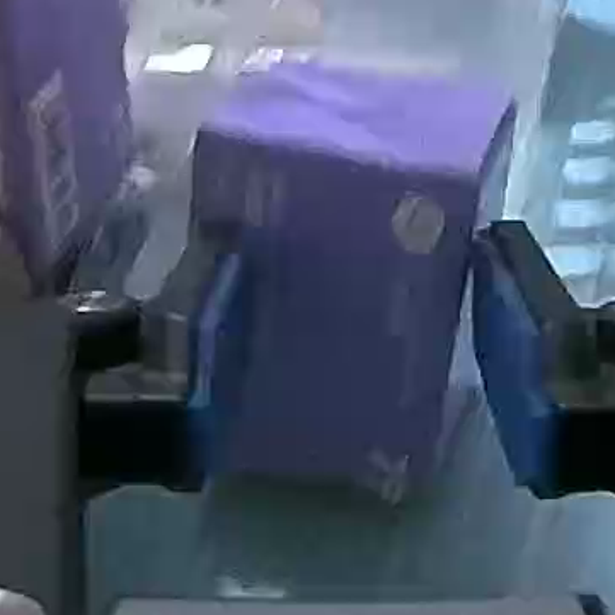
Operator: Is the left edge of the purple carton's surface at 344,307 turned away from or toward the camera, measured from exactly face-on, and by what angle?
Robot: away by 16 degrees
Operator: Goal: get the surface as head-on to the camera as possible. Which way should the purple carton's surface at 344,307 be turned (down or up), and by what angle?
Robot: turn it up by 27 degrees
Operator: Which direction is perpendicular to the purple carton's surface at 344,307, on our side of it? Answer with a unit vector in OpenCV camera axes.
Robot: x=-0.28, y=0.44, z=-0.85
